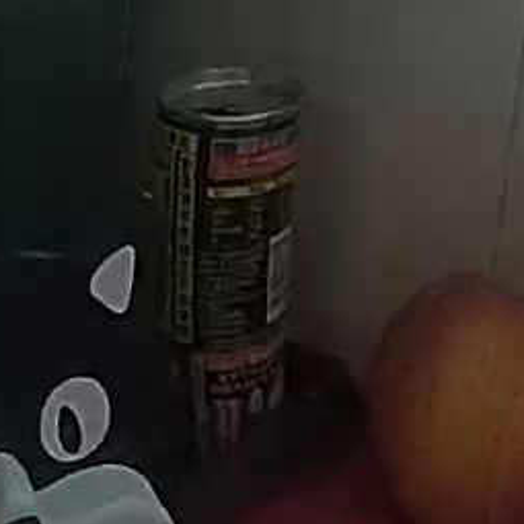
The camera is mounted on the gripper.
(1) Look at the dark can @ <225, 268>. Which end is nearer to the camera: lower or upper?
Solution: Upper.
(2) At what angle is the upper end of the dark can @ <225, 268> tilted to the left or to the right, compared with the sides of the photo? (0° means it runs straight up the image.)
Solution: Left by 2 deg.
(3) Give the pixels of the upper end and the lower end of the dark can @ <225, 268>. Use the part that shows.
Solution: <227, 65> and <239, 470>
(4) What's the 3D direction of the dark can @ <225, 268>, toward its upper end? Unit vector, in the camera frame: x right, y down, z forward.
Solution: x=-0.05, y=-0.92, z=-0.38
